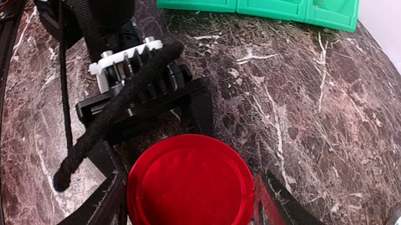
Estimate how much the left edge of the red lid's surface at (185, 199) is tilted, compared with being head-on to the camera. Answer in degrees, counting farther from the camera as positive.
-3

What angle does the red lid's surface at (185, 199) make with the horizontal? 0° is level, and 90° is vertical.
15°

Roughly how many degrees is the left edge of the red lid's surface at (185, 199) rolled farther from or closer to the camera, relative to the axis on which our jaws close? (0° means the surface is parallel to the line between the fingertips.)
Closer by 5°

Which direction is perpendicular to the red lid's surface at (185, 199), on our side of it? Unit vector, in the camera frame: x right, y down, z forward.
x=0.12, y=-0.16, z=-0.98

